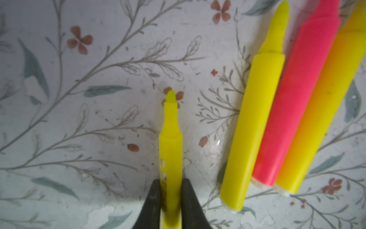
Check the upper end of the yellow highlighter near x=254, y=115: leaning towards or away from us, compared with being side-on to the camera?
Towards.
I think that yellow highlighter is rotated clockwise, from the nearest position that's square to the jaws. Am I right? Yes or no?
Yes.
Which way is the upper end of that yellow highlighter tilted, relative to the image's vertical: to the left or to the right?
Right.
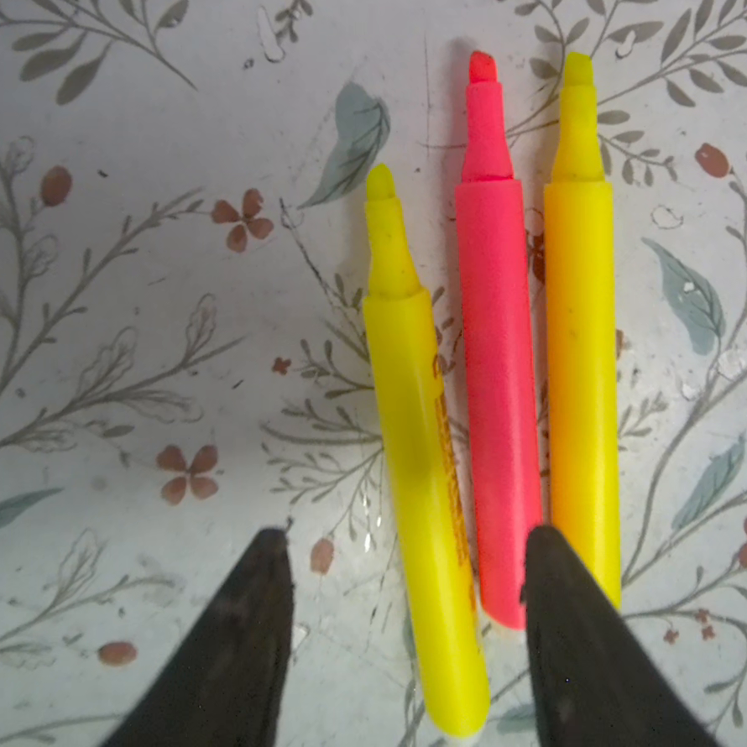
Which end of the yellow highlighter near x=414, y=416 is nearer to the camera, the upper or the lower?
Upper.
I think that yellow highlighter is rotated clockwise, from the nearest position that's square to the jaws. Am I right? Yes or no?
No.
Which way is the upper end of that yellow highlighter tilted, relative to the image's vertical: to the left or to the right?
Left.
